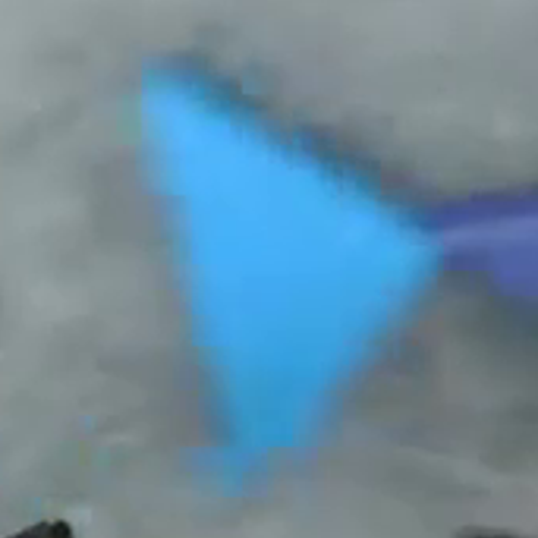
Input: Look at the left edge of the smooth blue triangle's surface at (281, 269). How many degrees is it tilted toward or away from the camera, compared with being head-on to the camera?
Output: 2° away
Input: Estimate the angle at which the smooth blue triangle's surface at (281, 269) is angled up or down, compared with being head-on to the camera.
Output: 27° down
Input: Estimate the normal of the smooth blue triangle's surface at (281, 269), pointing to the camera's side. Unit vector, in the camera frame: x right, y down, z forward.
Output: x=-0.04, y=0.45, z=-0.89
